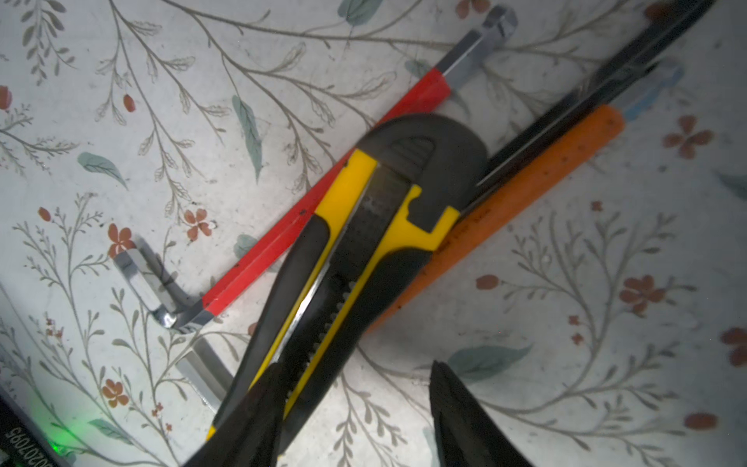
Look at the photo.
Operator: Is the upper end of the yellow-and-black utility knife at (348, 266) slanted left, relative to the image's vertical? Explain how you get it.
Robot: Ends: upper (450, 115); lower (224, 451)
Result: nope
